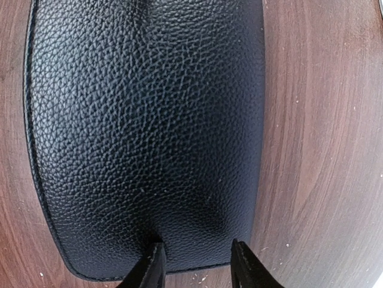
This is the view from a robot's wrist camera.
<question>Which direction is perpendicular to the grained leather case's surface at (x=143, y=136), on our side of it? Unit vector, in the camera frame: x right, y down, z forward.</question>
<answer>(0.21, 0.21, -0.96)</answer>
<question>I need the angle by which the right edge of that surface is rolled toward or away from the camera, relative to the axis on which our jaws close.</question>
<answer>Away from the camera by 13°.</answer>
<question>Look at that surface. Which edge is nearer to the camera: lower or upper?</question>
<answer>The upper edge.</answer>
